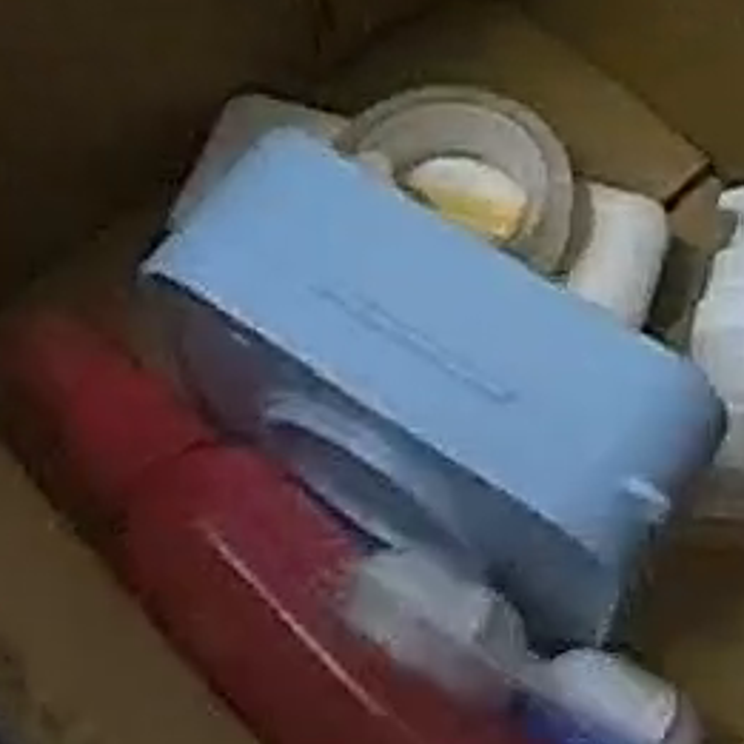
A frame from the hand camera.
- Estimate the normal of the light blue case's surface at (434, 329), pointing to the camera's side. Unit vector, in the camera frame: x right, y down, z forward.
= (-0.07, -0.33, -0.94)
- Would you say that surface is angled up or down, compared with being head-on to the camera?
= Up.
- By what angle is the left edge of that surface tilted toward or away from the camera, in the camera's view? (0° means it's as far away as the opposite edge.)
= 2° away from the camera.
